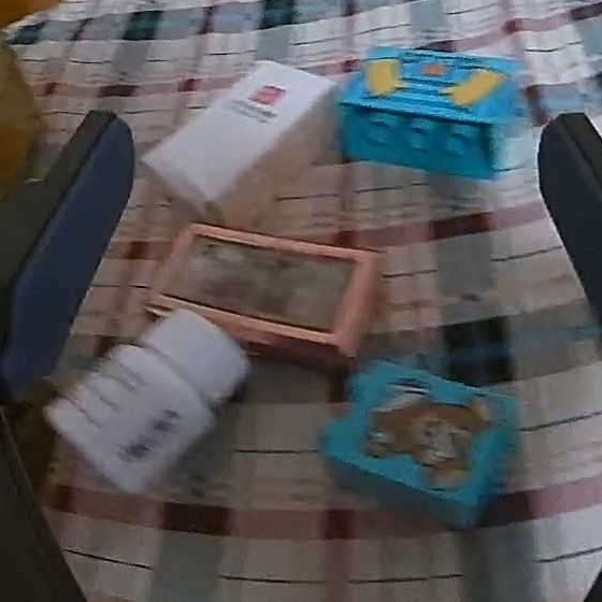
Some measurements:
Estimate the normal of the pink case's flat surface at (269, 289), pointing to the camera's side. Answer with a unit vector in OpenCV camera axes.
(-0.20, -0.51, -0.83)

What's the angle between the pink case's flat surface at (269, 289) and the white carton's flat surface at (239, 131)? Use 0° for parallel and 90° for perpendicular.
1°

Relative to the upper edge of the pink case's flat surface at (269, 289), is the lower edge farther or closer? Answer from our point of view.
Closer

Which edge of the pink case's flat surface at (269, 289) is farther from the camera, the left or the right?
Left

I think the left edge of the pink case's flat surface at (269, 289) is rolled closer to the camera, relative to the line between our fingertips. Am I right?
No

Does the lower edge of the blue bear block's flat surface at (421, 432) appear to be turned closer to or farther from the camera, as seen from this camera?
Closer

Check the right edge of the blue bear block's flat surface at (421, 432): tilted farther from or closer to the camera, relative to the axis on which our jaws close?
Closer

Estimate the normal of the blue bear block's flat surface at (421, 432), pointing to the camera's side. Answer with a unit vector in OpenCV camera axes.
(-0.23, -0.53, -0.82)

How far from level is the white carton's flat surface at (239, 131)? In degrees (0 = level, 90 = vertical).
4°

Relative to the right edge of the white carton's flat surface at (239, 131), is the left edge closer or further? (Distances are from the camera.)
Further

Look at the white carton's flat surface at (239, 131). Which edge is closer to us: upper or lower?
Lower

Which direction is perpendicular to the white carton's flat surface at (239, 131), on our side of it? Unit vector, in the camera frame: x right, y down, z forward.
(-0.18, -0.52, -0.84)

